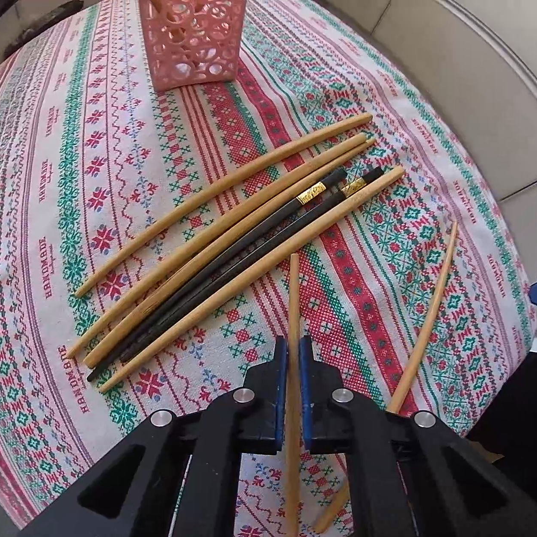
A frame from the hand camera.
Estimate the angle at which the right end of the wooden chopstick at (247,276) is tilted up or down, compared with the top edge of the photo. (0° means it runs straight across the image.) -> Up by 37 deg
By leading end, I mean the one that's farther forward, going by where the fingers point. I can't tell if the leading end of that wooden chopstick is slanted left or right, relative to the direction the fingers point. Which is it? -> Right
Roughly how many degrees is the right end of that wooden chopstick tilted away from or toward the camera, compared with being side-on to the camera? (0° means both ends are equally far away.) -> Away from the camera by 15 deg
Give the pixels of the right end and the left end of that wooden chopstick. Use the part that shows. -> (402,168) and (101,392)
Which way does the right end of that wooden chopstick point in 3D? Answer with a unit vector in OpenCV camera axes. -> (0.78, -0.58, 0.23)
